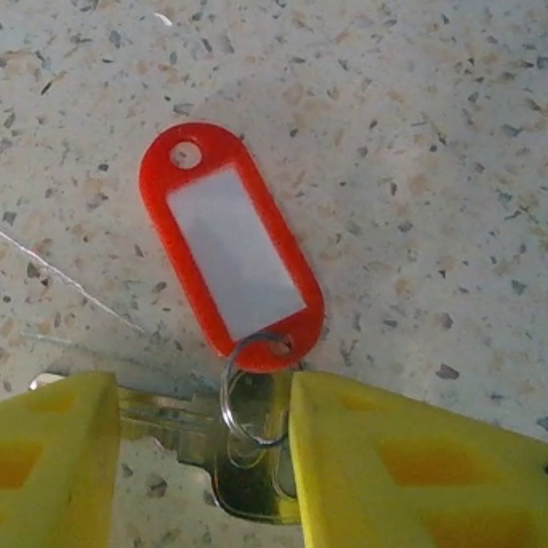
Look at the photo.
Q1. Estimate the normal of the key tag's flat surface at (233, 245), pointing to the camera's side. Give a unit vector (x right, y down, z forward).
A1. x=0.11, y=-0.18, z=-0.98

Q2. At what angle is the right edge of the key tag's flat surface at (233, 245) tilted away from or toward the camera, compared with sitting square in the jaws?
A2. 0 degrees

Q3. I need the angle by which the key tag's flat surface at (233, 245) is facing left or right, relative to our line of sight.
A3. 3 degrees right

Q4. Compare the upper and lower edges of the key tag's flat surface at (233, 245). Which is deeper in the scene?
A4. The upper edge

